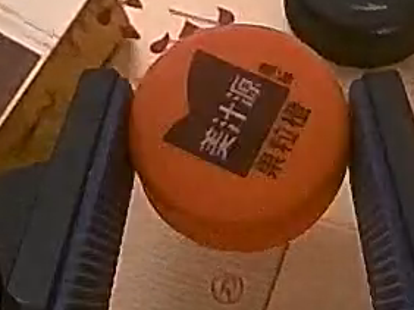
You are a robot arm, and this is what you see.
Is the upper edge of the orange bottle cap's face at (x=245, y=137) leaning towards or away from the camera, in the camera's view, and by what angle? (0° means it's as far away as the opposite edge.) 18 deg away from the camera
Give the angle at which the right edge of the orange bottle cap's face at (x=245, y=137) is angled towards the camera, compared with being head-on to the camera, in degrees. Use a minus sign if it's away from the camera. 2
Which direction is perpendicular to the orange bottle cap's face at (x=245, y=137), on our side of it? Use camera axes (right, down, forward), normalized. (-0.07, -0.29, -0.95)
